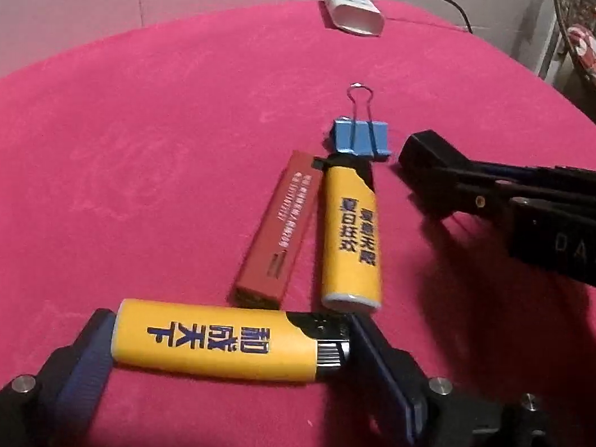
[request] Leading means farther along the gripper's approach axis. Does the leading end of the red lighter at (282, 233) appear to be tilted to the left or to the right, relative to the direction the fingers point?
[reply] To the right.
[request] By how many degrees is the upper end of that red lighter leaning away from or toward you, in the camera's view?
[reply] Away from me by 38 deg.
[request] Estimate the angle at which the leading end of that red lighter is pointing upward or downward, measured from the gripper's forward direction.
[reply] Upward by 39 deg.
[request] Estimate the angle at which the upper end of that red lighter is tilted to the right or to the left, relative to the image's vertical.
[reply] To the right by 20 deg.
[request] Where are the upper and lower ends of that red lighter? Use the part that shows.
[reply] (310, 153) and (252, 312)
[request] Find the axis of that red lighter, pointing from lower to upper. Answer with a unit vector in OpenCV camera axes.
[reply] (0.25, -0.74, 0.62)
